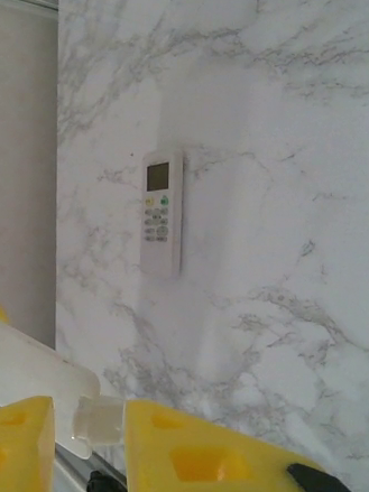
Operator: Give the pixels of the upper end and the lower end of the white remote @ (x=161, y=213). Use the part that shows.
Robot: (x=163, y=149) and (x=159, y=276)
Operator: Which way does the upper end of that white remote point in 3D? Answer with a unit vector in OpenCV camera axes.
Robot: (0.04, -1.00, -0.02)
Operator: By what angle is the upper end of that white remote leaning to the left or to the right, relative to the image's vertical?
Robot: 2° right
